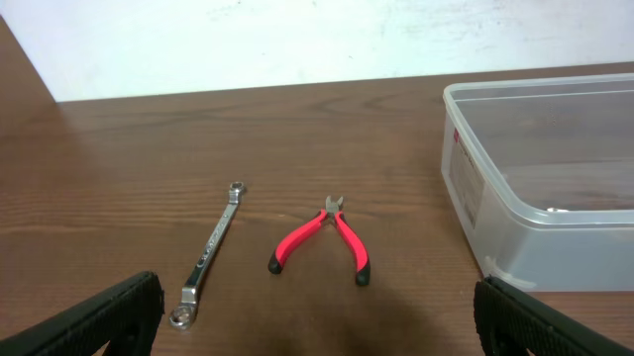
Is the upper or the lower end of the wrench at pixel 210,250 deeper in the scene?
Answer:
the upper end
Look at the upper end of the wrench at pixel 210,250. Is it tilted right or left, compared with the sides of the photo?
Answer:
right
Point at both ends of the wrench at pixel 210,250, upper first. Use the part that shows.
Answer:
242,182 and 174,327
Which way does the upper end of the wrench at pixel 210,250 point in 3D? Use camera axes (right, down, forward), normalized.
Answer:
x=0.11, y=-0.61, z=0.78
